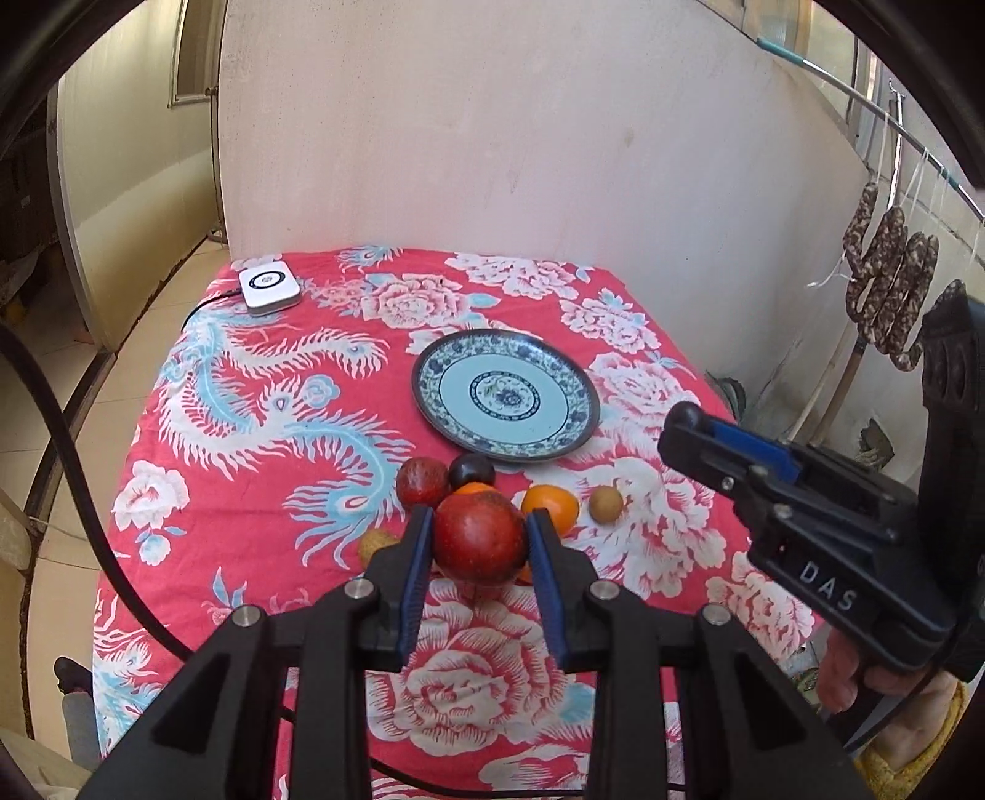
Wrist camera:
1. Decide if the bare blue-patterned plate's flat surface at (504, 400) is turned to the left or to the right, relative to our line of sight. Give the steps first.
Normal (right, down, forward): x=0.19, y=-0.71, z=-0.68
Result: Right.
